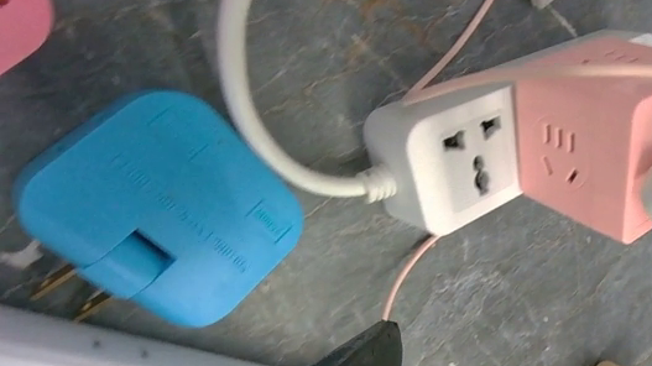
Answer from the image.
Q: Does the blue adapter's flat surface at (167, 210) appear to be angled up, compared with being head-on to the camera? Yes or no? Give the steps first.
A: Normal (right, down, forward): [0.44, 0.19, -0.88]
Result: No
